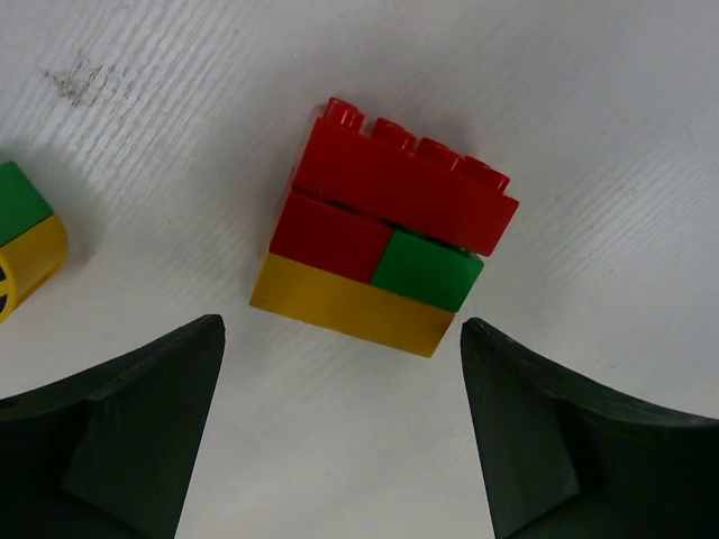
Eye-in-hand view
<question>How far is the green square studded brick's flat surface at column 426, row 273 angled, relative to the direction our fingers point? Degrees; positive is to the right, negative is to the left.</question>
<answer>7</answer>
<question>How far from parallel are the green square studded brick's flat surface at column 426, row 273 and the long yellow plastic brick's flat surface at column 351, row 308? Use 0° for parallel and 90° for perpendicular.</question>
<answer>2 deg</answer>
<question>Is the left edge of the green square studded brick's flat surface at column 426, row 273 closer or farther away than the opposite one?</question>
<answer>closer</answer>
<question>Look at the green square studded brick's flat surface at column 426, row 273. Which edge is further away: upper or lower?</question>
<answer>lower</answer>
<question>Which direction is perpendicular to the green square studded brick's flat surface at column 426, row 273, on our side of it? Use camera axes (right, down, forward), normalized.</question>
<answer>[0.11, 0.43, -0.89]</answer>
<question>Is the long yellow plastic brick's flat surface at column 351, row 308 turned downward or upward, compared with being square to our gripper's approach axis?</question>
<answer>up</answer>
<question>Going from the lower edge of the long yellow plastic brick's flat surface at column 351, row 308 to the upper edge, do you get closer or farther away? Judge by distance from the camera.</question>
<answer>closer</answer>
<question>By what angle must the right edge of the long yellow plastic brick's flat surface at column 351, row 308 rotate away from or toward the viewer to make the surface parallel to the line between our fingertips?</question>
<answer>turn it 5 deg toward the viewer</answer>
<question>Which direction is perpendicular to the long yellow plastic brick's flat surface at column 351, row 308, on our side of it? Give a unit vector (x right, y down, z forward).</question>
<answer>[0.09, 0.45, -0.89]</answer>
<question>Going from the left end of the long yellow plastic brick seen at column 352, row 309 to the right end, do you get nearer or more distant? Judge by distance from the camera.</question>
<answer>more distant</answer>
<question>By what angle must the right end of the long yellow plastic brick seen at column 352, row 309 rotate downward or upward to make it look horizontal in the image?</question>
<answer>turn it 18 deg up</answer>
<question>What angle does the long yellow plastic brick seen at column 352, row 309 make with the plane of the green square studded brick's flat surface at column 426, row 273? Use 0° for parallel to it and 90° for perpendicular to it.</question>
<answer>0 deg</answer>
